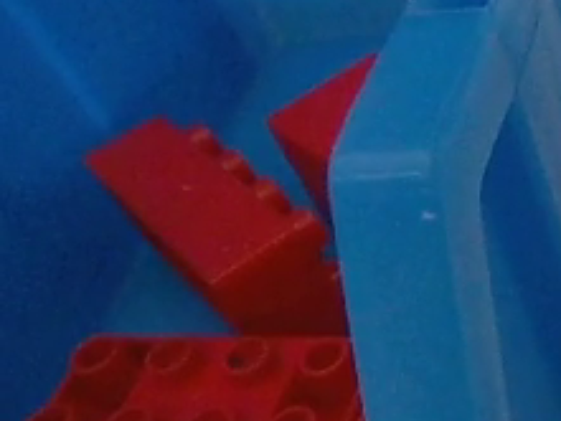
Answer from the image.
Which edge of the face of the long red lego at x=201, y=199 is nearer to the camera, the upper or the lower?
the lower edge
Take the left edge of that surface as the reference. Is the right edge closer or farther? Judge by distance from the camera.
closer
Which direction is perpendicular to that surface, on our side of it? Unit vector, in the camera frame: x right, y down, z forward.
x=-0.41, y=-0.68, z=-0.60
